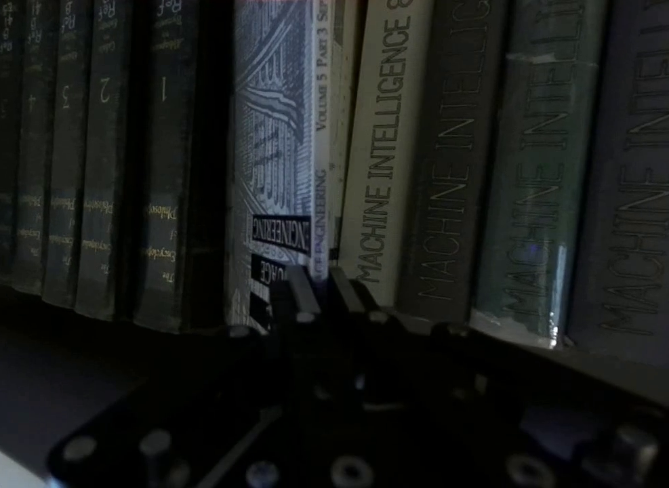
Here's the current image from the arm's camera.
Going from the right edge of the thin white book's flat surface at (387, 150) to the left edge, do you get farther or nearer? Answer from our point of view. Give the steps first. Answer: Normal (right, down, forward): [-0.42, -0.01, -0.91]
Result: Farther
